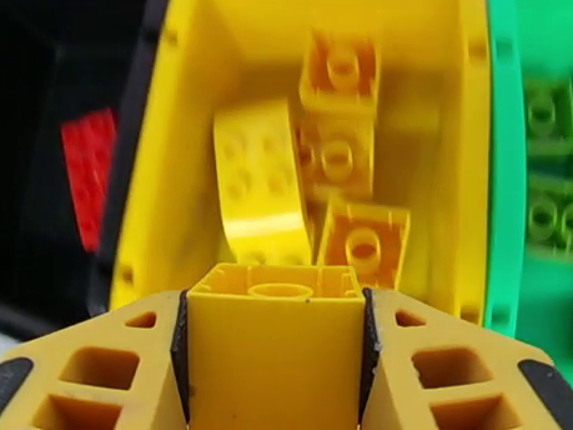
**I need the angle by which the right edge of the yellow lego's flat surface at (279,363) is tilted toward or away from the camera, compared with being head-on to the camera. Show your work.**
Normal (right, down, forward): [-0.04, 0.10, -0.99]
Result: 4° toward the camera

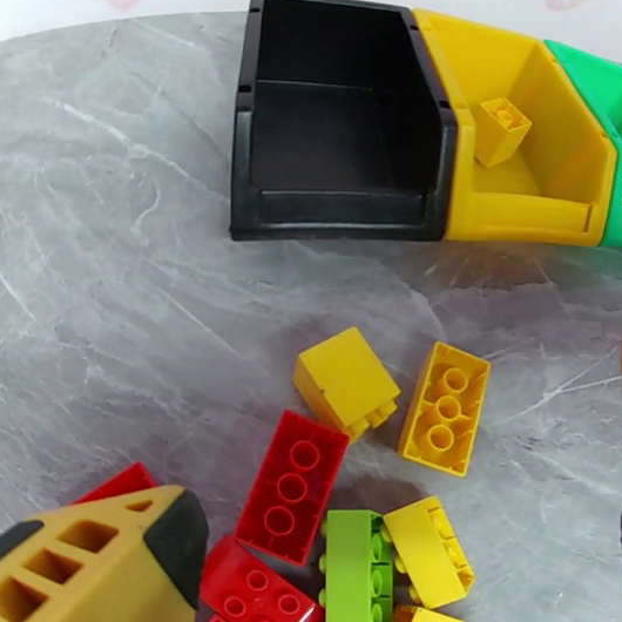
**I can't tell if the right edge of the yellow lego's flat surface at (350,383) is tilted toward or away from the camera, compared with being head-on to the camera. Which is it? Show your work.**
Normal (right, down, forward): [0.14, -0.46, -0.87]
Result: away from the camera

